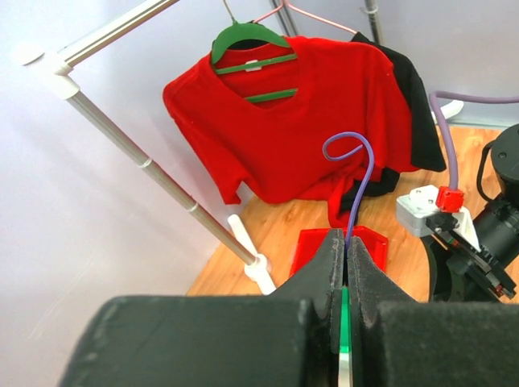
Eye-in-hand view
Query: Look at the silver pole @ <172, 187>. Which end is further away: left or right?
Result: right
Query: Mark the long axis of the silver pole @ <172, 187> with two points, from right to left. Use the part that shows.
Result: <253, 263> and <73, 95>
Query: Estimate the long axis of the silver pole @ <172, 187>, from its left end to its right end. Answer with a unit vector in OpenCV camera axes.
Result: x=0.47, y=0.60, z=0.65
